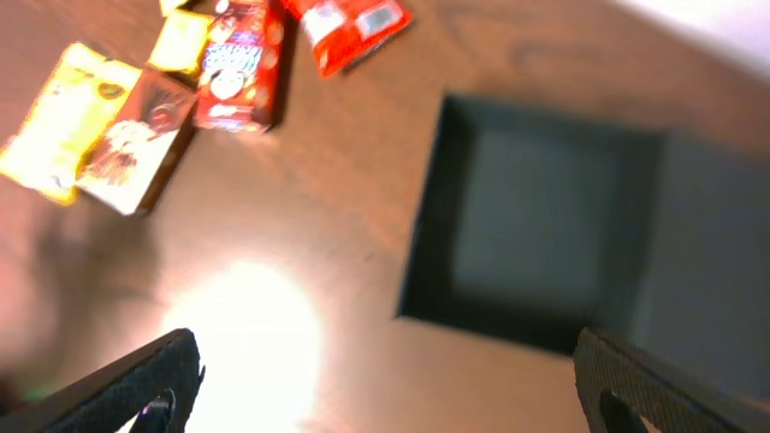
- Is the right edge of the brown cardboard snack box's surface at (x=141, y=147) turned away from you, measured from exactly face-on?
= No
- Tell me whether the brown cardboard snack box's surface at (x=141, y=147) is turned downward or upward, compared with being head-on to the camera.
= Upward
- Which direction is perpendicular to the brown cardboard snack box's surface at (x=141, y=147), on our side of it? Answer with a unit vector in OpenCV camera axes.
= [-0.11, -0.09, -0.99]
